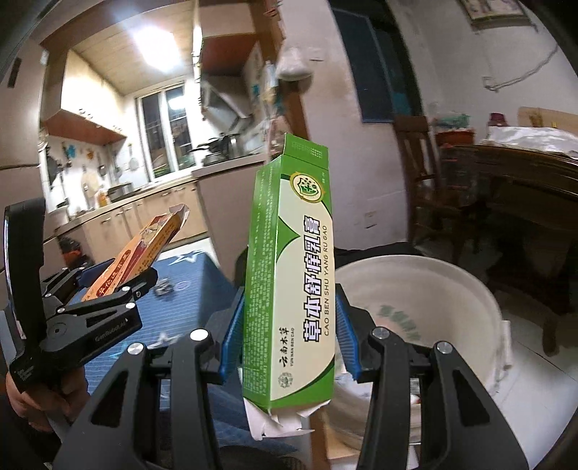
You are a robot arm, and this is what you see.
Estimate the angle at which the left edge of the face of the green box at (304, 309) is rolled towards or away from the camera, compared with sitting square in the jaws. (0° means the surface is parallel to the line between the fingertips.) towards by 25 degrees
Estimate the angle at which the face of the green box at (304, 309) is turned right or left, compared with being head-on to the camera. right by 28 degrees
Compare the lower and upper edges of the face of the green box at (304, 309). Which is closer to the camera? lower
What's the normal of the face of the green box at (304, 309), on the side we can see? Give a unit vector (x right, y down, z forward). (0.41, -0.41, -0.81)
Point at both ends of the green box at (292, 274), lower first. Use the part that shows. (287, 412) and (296, 134)
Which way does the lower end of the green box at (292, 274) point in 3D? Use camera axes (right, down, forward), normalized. (-0.04, 0.89, -0.45)
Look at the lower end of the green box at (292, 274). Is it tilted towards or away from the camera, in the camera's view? towards
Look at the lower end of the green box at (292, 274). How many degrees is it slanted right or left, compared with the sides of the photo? left by 2 degrees
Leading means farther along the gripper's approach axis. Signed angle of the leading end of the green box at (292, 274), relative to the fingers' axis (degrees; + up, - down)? 49
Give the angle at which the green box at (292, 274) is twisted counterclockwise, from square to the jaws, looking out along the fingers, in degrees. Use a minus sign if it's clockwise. -2
